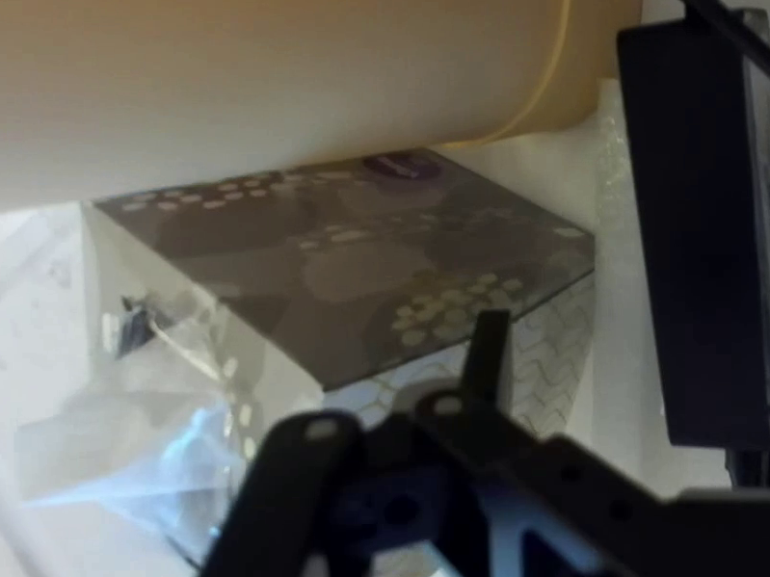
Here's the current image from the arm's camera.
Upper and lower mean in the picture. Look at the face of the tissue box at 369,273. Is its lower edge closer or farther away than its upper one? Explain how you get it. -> Normal (right, down, forward): [0.10, -0.83, -0.54]
Result: Closer
